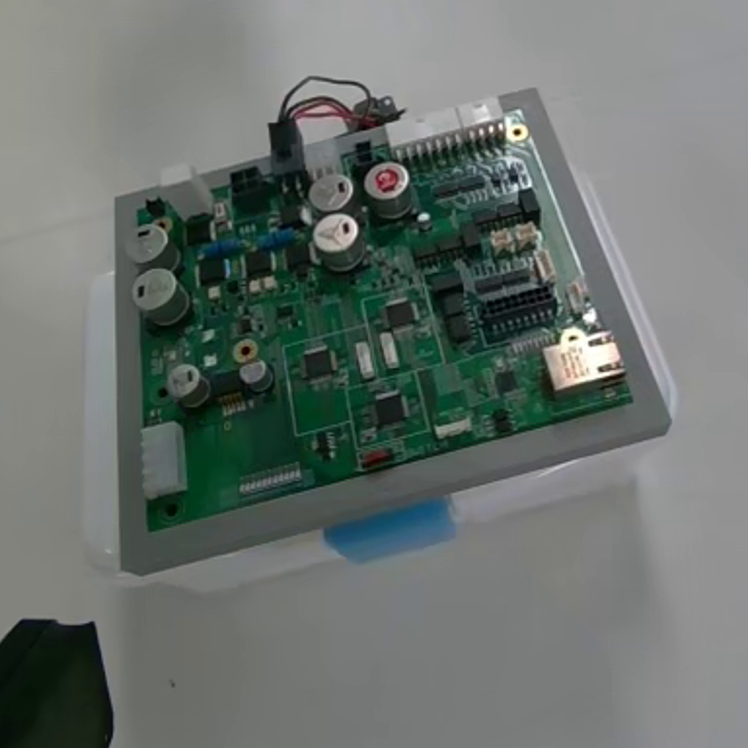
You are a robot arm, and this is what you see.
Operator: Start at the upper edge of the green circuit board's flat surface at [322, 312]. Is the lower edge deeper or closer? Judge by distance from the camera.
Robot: closer
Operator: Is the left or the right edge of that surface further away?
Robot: left
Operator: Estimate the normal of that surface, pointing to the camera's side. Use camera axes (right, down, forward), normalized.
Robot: [-0.20, -0.37, -0.91]
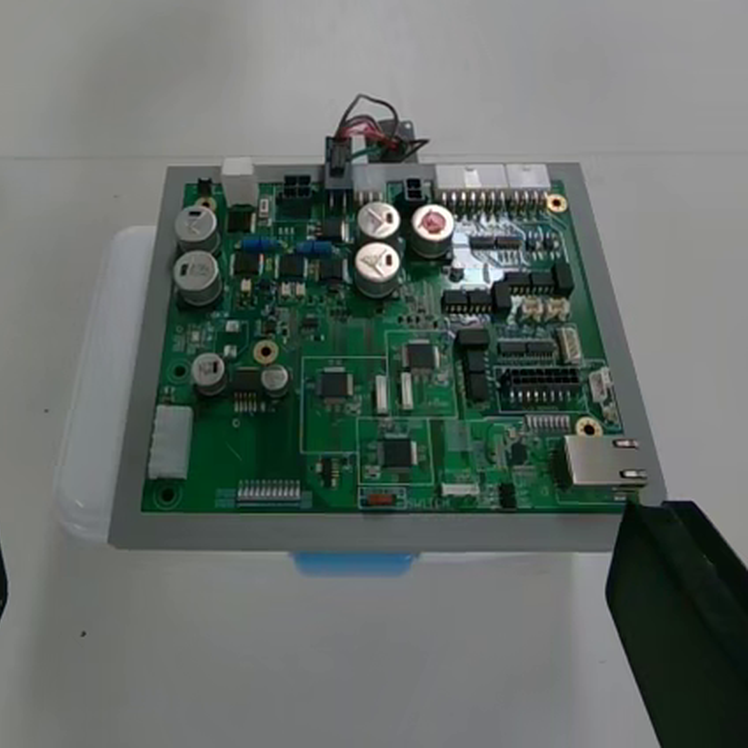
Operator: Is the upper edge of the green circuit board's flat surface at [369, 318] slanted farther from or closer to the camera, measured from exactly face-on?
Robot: farther
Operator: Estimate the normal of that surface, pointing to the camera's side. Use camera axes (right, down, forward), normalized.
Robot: [0.05, -0.34, -0.94]
